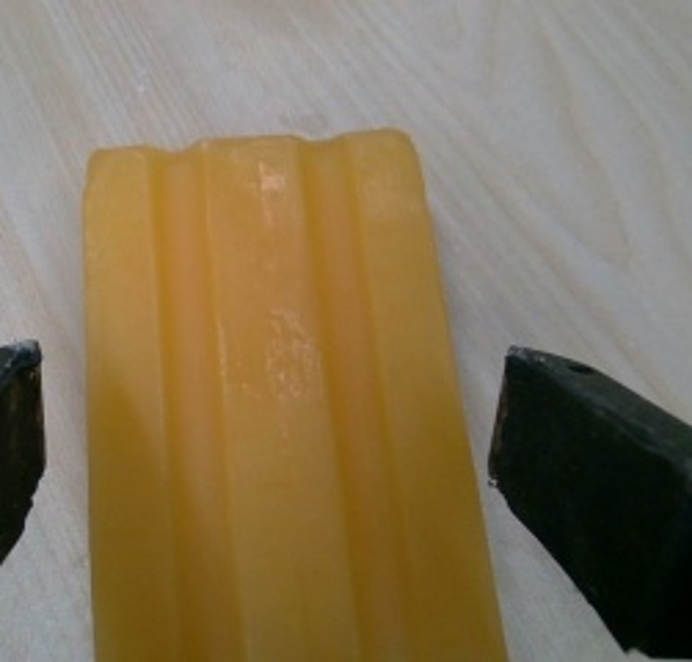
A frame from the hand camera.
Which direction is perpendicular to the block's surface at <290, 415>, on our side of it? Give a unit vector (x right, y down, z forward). (0.23, -0.24, -0.94)
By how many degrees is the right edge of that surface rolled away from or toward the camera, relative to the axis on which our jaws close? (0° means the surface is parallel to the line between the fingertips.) 0°
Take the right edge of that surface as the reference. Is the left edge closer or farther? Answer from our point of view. closer
